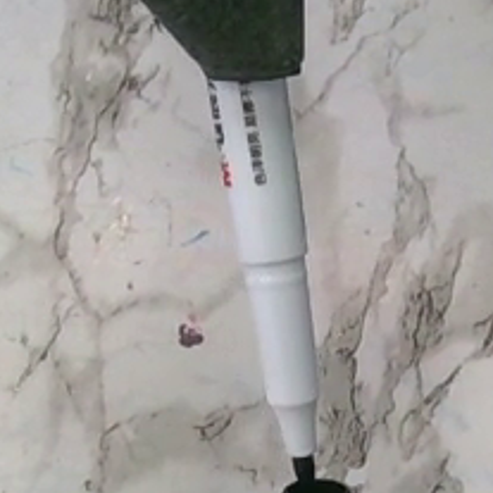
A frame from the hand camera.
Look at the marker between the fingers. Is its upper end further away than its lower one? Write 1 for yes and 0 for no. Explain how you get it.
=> Ends: upper (247,77); lower (305,479)
Axis, lower to upper (right, down, forward): x=-0.14, y=-0.97, z=-0.19
Result: 0
